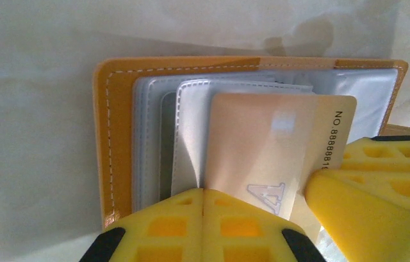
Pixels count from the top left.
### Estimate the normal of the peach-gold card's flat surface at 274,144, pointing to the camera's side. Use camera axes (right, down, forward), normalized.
[0.25, 0.41, -0.88]

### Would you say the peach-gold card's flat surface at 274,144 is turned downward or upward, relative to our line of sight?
downward

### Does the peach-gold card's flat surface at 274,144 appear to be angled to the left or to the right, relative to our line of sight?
to the right

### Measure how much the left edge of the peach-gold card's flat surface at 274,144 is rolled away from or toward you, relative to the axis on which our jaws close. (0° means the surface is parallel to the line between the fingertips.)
toward me by 14°

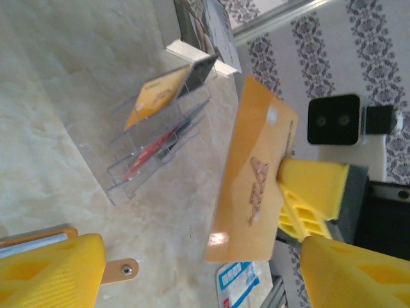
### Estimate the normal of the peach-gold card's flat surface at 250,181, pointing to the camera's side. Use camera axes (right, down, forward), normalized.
[0.68, 0.05, -0.73]

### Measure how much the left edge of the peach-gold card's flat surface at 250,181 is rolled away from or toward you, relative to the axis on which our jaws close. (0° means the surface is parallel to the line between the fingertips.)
toward me by 42°

